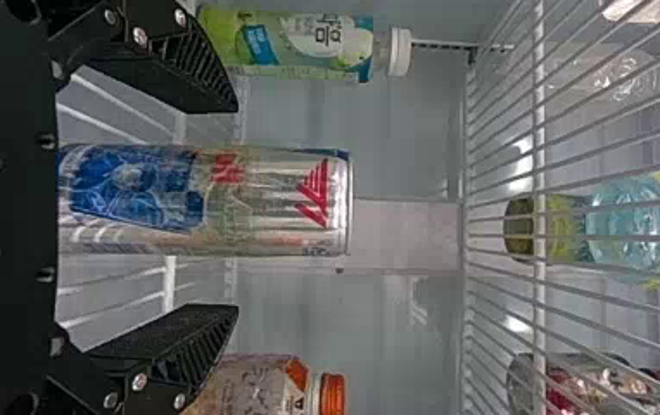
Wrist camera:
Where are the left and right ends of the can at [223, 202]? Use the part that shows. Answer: [56, 197] and [351, 207]
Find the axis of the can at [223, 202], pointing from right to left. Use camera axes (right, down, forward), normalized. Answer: x=-1.00, y=-0.03, z=0.01
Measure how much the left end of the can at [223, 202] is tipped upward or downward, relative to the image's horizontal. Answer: up by 2 degrees
